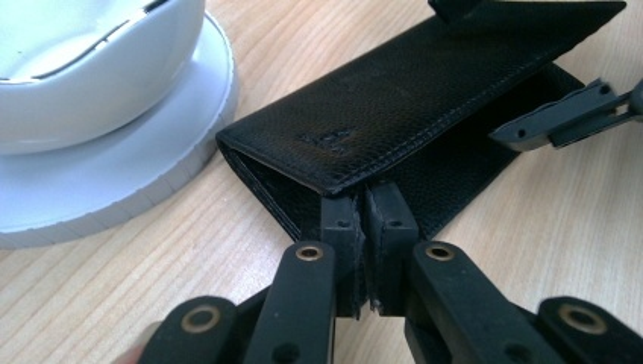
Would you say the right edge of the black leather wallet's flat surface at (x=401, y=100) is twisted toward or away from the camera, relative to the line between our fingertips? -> Toward
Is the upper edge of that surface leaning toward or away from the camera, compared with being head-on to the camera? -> Away
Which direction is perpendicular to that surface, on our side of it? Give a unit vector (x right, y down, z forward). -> [-0.21, -0.71, -0.67]
